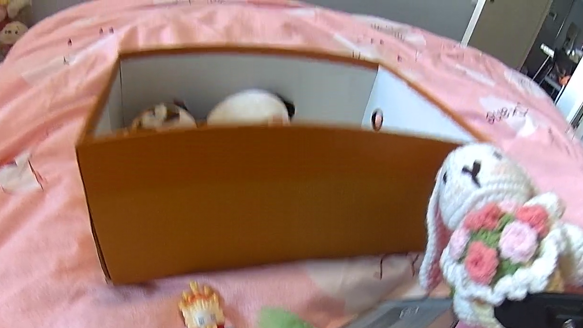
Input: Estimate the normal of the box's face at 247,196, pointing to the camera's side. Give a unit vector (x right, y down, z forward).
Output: (0.29, 0.50, -0.81)
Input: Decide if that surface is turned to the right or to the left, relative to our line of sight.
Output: to the right
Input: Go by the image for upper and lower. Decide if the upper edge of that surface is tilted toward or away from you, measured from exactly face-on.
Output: toward me
